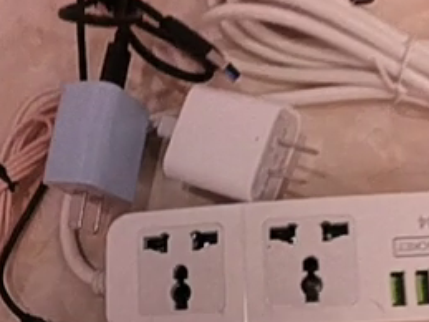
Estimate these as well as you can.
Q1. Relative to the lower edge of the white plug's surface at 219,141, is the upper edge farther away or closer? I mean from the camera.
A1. Farther away.

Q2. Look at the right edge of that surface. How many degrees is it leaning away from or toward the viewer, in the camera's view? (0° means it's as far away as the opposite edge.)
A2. Toward by 20 deg.

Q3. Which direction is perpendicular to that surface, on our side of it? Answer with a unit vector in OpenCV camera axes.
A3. x=-0.33, y=-0.25, z=-0.91

